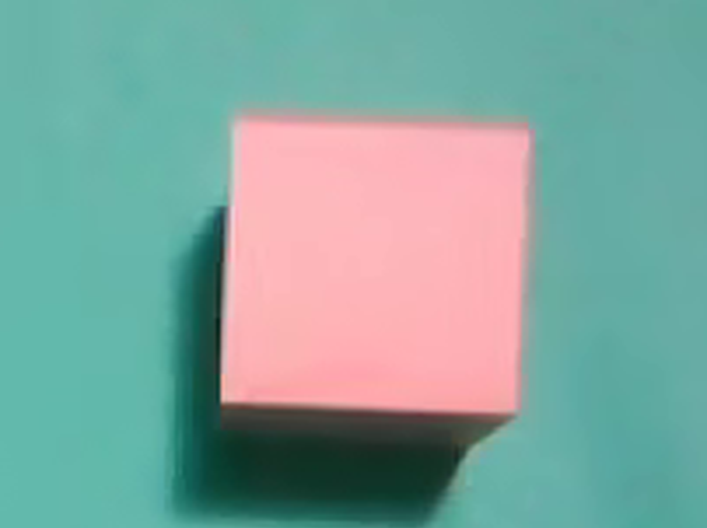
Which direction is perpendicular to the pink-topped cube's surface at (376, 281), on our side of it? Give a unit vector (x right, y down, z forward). (0.05, -0.07, -1.00)
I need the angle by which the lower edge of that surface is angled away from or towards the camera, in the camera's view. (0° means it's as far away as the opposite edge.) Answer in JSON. {"direction": "towards", "degrees": 3}
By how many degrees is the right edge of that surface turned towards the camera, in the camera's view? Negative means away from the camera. -4
